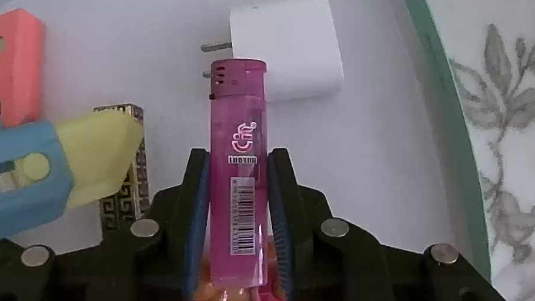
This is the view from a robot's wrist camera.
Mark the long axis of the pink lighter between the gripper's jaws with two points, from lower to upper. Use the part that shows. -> (238, 287) and (239, 59)
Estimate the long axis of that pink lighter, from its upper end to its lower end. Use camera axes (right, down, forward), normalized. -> (0.01, 1.00, -0.04)
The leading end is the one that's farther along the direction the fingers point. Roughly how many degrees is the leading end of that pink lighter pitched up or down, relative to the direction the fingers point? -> 59 deg up
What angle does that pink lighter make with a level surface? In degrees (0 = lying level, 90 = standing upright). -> 0 deg
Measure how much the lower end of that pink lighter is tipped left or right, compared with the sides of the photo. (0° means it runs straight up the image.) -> 0 deg
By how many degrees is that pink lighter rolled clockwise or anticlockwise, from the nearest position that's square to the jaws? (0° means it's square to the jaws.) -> 0 deg
